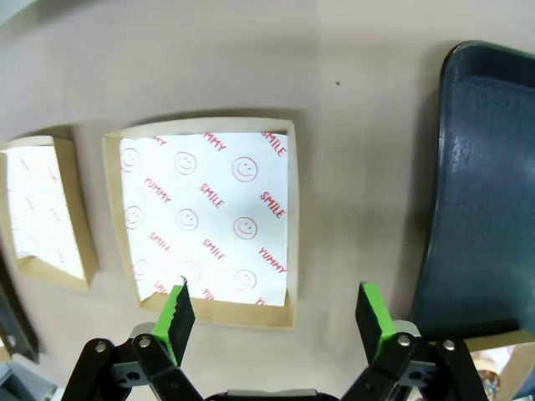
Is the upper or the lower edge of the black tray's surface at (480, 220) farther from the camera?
Lower.
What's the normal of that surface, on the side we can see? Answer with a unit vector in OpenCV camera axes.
[-0.16, 0.29, -0.94]
